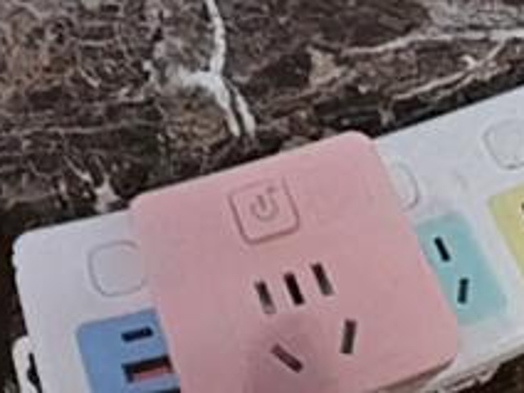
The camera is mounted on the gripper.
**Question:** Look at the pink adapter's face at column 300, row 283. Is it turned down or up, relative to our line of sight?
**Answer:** up

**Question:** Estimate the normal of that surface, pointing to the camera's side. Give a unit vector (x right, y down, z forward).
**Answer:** x=-0.05, y=-0.33, z=-0.94

